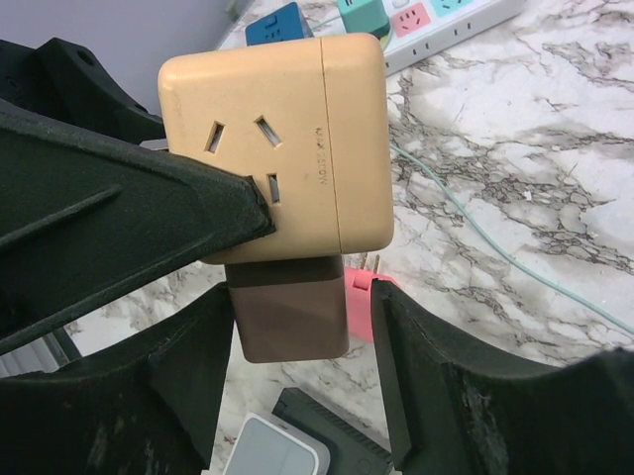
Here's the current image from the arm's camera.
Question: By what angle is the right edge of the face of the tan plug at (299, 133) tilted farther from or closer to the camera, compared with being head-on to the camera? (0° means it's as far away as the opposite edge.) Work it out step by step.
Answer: Normal (right, down, forward): [-0.05, 0.25, -0.97]
Result: Closer by 5°

